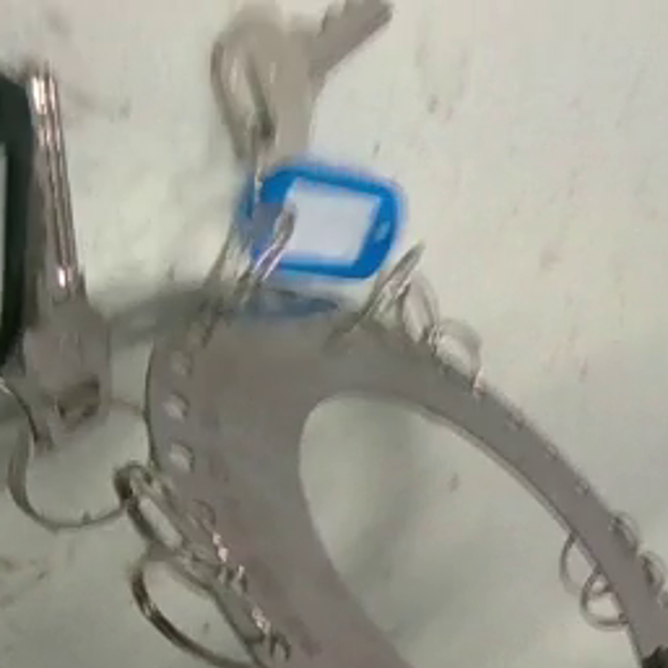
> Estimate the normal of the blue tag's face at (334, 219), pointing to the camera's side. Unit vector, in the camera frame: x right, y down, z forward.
[0.80, 0.23, -0.55]
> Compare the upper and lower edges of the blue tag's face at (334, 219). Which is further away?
the lower edge
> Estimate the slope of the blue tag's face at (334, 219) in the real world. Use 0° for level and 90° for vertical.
2 degrees
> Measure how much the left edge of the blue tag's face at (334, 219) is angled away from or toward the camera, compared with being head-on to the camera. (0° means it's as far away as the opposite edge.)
toward the camera by 55 degrees
